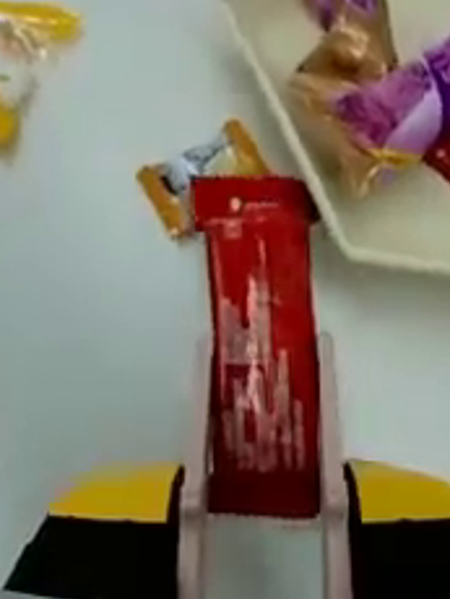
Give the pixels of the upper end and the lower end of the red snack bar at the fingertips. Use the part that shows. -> column 255, row 175 and column 270, row 519
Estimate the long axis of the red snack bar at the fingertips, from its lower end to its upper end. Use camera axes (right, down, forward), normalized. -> (-0.01, -0.93, 0.36)
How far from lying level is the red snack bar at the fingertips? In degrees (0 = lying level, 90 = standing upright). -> 3 degrees
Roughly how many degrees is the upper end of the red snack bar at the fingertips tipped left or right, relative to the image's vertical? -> 3 degrees left
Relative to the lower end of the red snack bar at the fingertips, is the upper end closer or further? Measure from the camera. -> further
